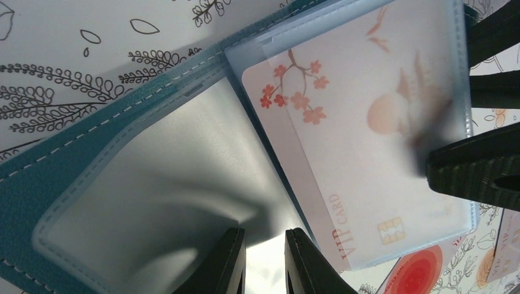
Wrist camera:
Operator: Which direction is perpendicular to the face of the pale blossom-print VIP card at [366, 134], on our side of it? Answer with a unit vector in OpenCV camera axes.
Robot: [0.09, 0.33, -0.94]
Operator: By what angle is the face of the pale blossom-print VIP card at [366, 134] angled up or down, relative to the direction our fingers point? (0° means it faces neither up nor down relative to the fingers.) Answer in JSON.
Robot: {"direction": "up", "degrees": 5}
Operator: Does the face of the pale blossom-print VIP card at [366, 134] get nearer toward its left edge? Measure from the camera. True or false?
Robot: True.
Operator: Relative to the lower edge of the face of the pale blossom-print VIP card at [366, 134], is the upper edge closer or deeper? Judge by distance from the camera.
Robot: Closer.
